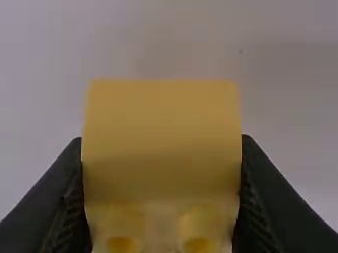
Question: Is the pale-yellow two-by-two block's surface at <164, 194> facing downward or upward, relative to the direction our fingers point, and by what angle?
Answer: Upward by 21°.

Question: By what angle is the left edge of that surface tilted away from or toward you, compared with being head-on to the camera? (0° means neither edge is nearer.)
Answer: Toward me by 3°.

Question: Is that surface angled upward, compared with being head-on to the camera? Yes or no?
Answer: No.

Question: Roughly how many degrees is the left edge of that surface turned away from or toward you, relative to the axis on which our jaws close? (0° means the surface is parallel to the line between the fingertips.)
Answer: Toward me by 3°.

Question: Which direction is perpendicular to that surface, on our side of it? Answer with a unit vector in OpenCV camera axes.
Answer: x=0.05, y=0.35, z=-0.93

